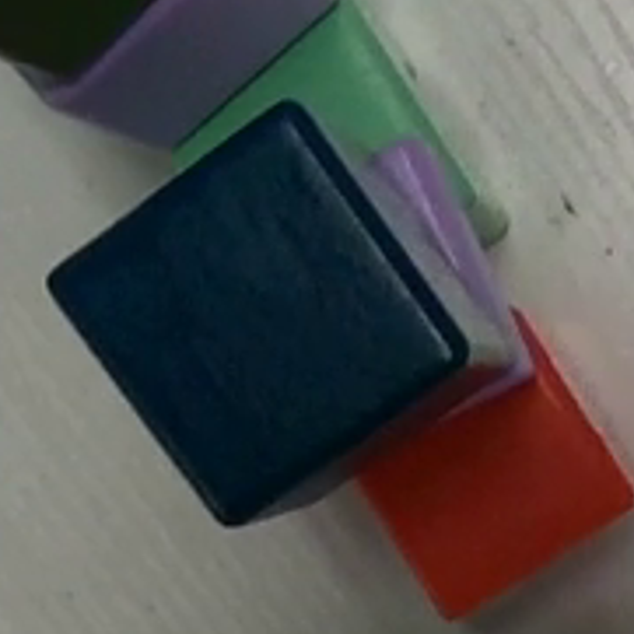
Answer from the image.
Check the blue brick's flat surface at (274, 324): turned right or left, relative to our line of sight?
left
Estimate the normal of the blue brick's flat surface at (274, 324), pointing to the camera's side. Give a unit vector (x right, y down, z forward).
(-0.27, -0.02, -0.96)
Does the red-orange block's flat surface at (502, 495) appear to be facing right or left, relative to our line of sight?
left
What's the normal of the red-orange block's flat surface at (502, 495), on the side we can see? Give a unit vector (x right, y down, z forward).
(-0.27, -0.01, -0.96)
